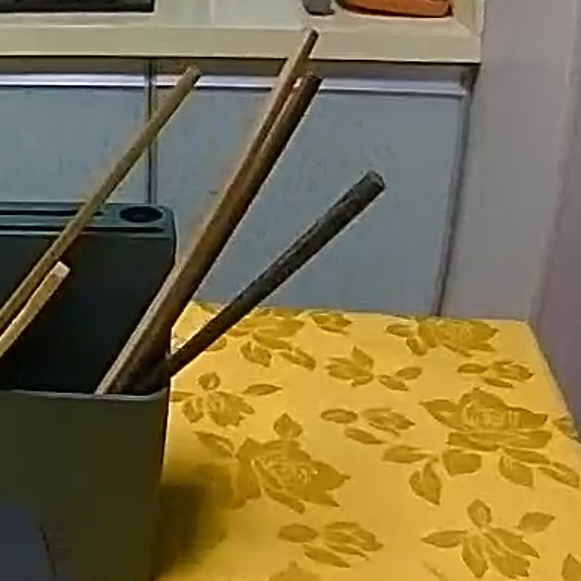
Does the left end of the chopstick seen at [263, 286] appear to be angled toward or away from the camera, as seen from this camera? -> away from the camera
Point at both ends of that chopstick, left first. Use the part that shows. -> [141, 392] and [380, 175]
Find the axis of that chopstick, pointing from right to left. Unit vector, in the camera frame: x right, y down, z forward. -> [-0.66, 0.56, 0.49]
